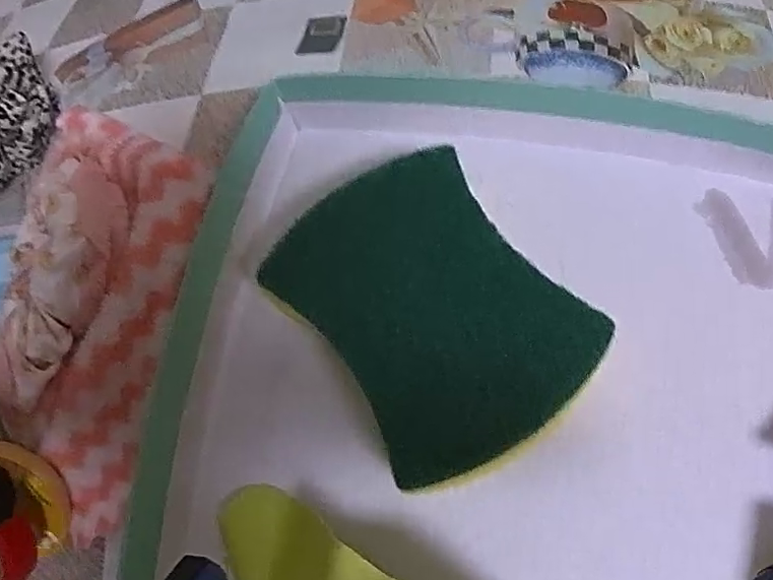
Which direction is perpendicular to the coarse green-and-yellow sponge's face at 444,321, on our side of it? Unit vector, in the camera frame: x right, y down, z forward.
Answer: [-0.18, -0.40, -0.90]
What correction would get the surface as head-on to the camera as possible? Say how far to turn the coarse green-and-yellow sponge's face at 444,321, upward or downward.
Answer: Turn it down by 21°
